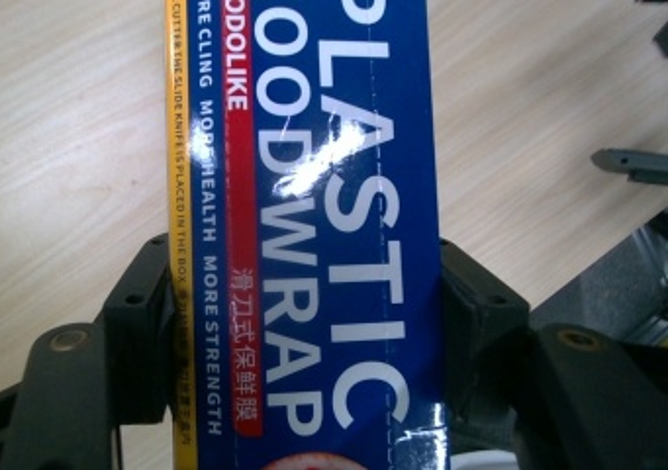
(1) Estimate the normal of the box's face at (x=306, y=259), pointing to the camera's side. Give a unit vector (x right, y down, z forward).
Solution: [0.24, -0.07, -0.97]
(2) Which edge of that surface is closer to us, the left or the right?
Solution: left
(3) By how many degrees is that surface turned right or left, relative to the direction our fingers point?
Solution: 3 degrees right
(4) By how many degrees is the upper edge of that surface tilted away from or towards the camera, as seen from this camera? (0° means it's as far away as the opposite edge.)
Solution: 1 degree away
